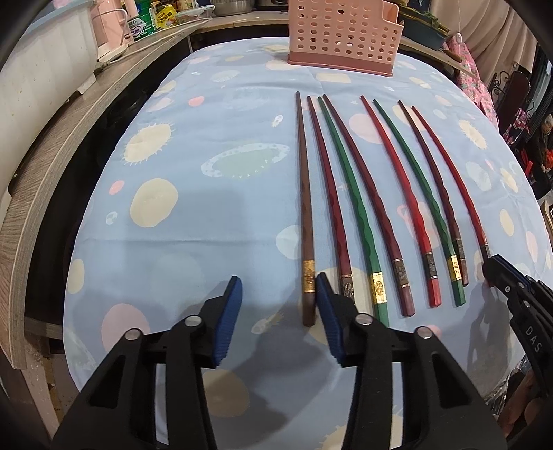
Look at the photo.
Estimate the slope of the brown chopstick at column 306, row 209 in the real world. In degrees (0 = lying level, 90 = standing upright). 0 degrees.
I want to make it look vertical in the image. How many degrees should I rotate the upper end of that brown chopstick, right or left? Turn it right by 3 degrees.
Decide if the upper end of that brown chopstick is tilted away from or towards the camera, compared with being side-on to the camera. Away.
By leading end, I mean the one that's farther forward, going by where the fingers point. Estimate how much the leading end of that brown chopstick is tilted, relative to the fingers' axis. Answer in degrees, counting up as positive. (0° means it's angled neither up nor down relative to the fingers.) 49
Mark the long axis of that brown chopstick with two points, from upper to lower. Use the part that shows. column 297, row 91 and column 308, row 327
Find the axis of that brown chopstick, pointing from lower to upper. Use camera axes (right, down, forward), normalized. x=0.03, y=-0.90, z=0.43
